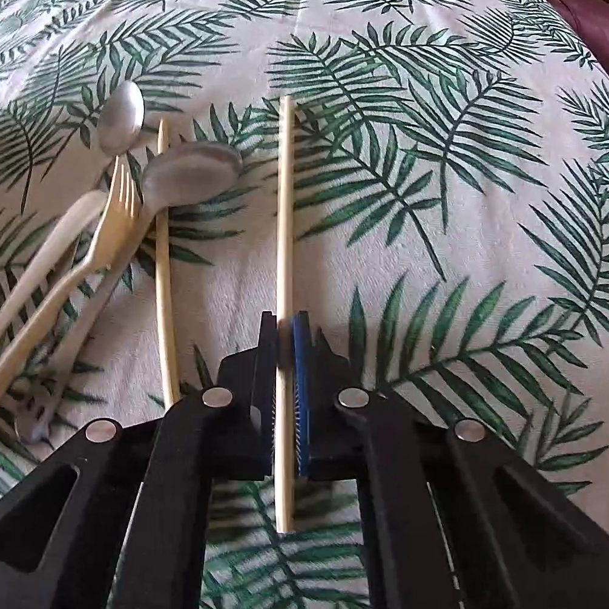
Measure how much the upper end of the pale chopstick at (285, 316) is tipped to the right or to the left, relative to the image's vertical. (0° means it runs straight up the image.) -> 0°
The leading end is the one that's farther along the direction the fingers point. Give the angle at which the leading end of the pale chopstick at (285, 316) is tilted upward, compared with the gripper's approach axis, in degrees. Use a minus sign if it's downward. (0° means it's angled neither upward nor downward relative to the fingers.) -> 46
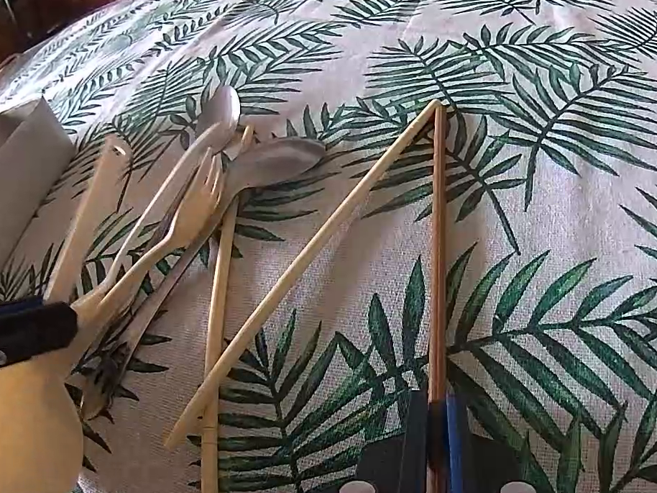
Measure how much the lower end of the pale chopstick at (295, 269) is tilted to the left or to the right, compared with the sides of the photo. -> Left by 38°
